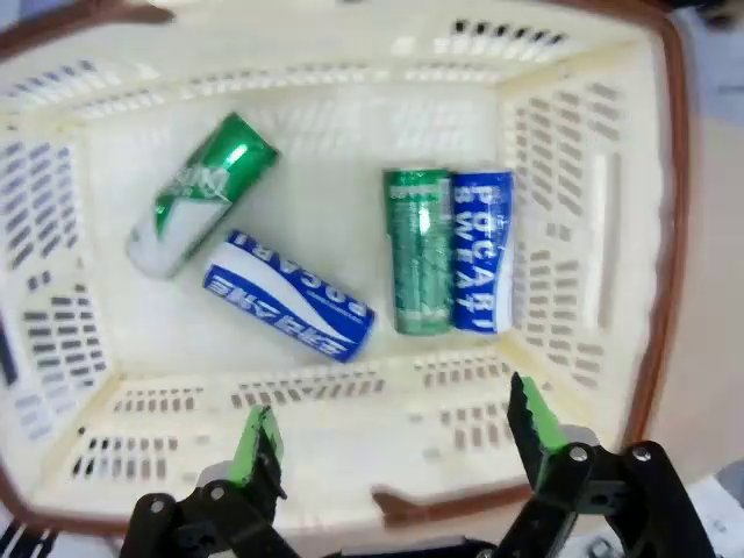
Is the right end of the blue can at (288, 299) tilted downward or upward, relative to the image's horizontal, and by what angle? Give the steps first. Ends: right (363, 343); left (213, 254)
Result: down by 30 deg
